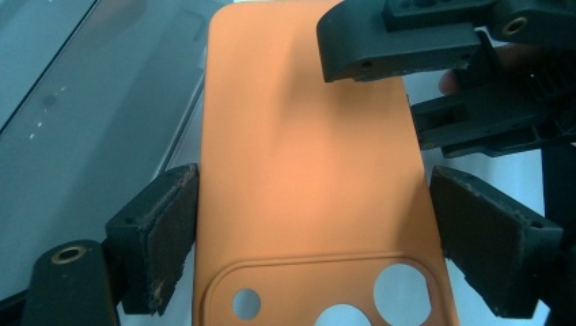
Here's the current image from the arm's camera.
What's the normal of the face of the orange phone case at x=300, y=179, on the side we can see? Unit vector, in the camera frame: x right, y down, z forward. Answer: x=0.02, y=-0.37, z=-0.93
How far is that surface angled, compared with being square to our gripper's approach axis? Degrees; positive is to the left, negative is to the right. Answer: -1
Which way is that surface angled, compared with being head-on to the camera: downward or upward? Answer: Upward
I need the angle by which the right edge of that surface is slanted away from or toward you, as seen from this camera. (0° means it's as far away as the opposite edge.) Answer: Away from me by 3°
